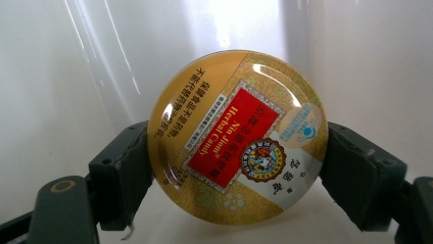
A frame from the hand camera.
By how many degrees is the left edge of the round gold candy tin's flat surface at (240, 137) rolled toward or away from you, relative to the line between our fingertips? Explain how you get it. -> Normal (right, down, forward): [-0.01, 0.22, -0.98]
Line between the fingertips: [1.00, 0.01, 0.01]
Result: away by 1 degree
